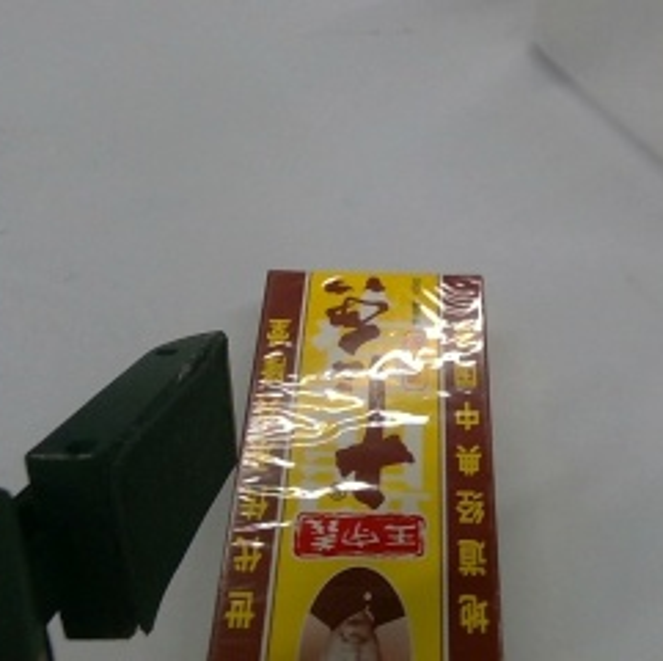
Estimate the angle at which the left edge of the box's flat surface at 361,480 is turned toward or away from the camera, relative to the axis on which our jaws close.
toward the camera by 1 deg

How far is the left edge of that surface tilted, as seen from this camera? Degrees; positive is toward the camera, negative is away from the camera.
-3

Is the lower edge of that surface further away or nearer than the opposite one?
nearer

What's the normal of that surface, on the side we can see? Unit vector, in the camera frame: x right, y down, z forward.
[-0.10, -0.51, -0.86]

